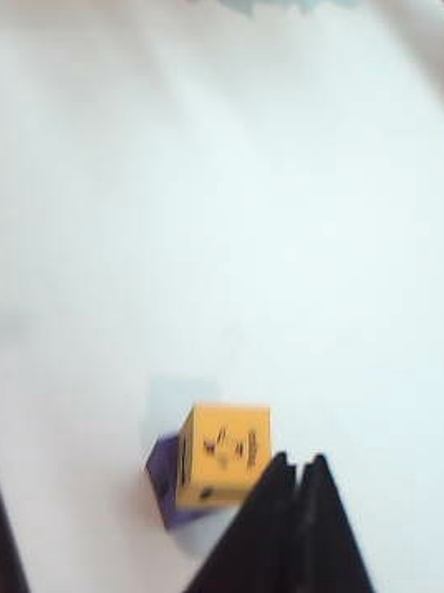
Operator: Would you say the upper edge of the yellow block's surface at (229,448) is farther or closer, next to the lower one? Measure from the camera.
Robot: farther
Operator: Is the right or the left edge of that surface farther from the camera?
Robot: the right edge
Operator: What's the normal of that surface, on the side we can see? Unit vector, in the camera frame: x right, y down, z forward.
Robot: [0.20, -0.49, -0.85]
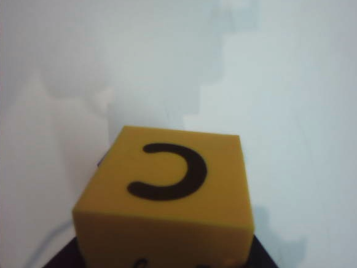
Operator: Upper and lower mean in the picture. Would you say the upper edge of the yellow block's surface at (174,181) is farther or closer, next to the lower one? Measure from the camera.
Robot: farther
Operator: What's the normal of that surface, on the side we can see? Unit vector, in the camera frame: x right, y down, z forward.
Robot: [0.04, -0.86, -0.52]
